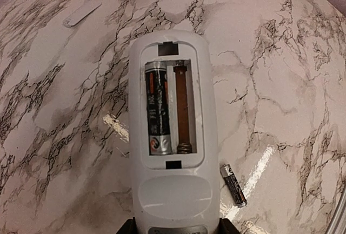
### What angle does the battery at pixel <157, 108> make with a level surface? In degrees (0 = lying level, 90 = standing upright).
9 deg

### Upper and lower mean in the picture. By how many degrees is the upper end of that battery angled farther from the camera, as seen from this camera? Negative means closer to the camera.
13

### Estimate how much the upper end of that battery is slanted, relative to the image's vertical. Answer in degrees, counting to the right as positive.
-4

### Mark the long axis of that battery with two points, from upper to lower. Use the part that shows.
<154, 61> and <161, 155>

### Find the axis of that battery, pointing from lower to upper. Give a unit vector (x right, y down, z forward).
[-0.08, -0.98, 0.15]

